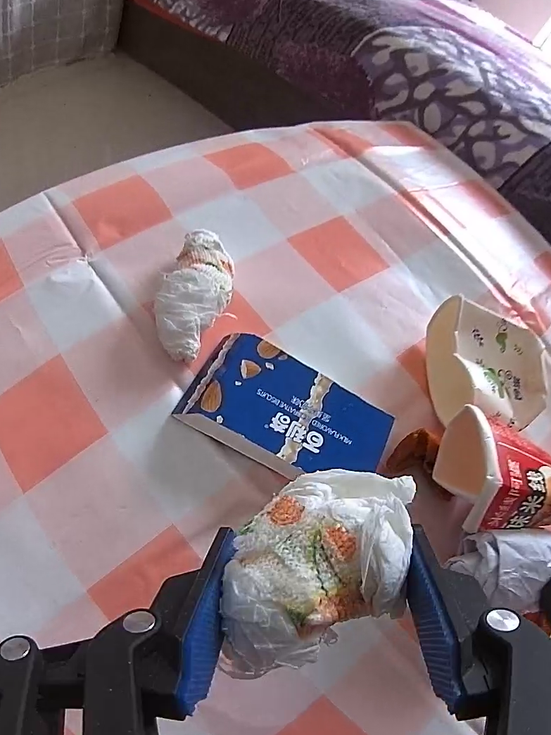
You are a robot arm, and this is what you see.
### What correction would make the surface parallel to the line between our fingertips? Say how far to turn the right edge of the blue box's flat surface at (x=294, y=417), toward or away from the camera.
turn it toward the camera by 18°

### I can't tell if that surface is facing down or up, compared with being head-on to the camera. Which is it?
up

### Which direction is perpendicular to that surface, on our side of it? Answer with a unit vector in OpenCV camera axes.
x=0.23, y=-0.48, z=-0.85

